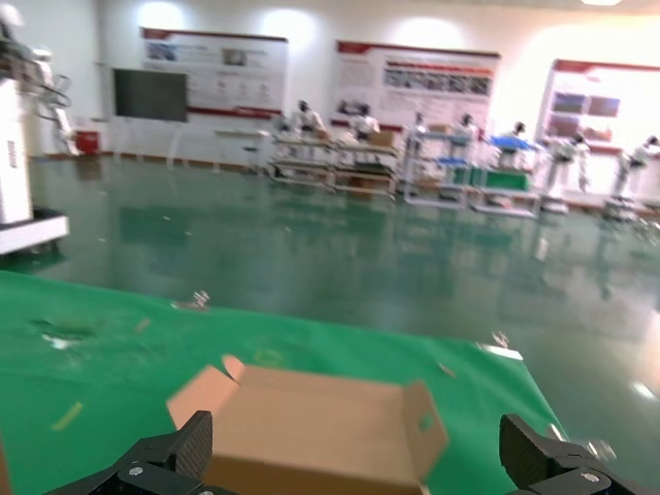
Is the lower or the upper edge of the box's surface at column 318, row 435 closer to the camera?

Lower.

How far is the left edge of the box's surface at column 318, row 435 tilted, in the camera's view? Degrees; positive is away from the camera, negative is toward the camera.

-6

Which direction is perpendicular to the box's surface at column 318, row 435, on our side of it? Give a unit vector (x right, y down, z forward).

(0.07, -0.99, -0.13)

